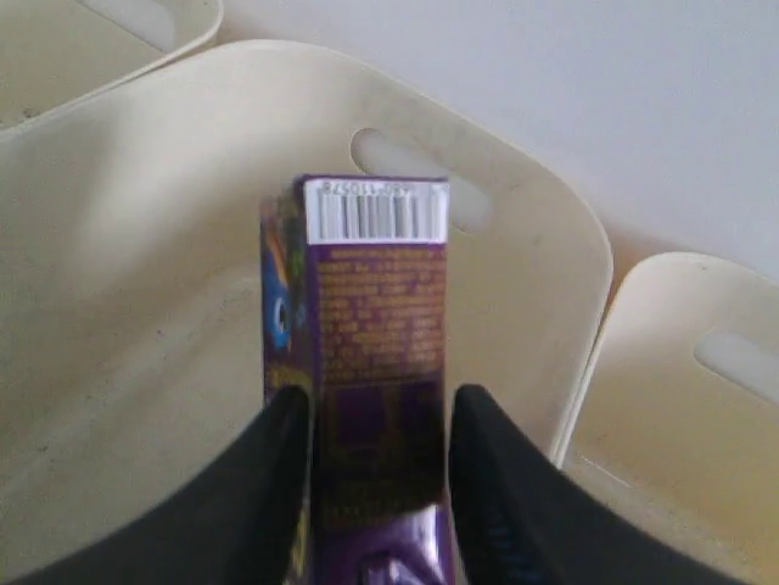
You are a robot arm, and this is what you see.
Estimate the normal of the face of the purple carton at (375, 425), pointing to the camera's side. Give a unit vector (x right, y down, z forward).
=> x=0.26, y=0.03, z=-0.97
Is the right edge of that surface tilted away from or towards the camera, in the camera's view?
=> Away from the camera
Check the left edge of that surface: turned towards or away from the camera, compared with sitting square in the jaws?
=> Towards the camera
